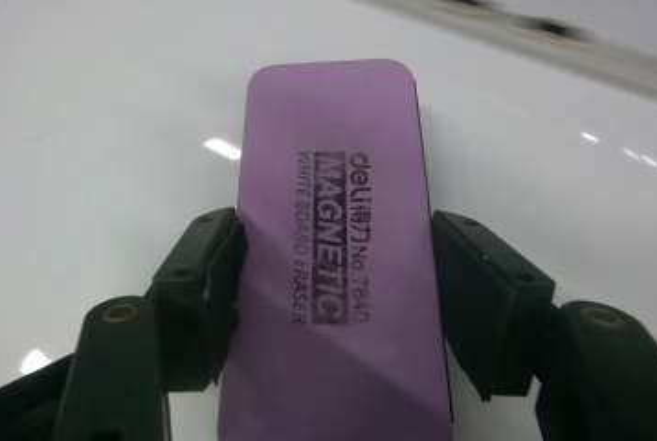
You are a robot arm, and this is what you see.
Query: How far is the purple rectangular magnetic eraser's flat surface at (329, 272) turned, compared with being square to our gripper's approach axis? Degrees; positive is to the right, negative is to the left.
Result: -8
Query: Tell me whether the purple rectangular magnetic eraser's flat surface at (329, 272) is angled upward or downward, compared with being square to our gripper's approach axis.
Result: upward
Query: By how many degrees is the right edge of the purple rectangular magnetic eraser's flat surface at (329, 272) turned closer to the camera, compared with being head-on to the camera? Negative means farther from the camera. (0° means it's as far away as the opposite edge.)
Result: 1
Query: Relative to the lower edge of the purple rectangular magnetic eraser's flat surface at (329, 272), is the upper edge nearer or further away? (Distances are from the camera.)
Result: further away
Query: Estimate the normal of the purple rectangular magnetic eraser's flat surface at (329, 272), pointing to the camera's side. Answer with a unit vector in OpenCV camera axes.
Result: (-0.01, -0.34, -0.94)
